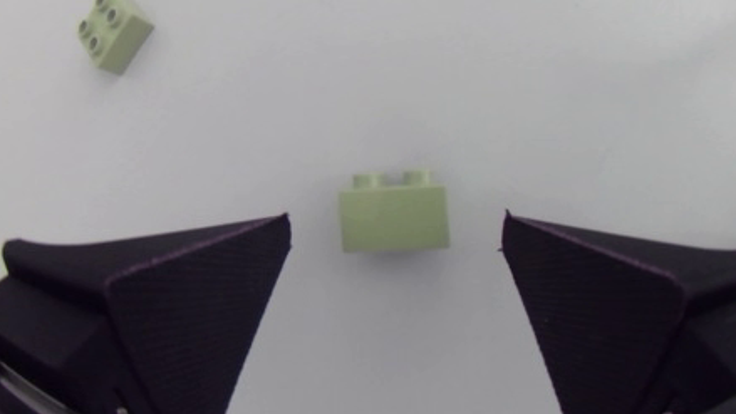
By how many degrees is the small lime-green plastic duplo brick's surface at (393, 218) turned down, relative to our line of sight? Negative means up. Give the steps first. Normal (right, down, forward): [-0.14, 0.13, -0.98]
Result: 9
